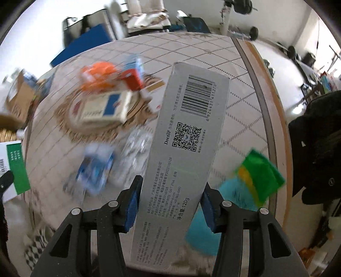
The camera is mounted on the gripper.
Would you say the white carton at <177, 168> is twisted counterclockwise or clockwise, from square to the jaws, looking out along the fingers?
clockwise
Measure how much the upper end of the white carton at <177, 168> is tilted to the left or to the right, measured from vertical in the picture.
to the right by 15°
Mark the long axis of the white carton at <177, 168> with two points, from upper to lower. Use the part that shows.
<202, 66> and <147, 267>
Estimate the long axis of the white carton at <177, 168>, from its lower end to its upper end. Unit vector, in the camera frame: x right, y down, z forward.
x=0.24, y=-0.97, z=-0.03
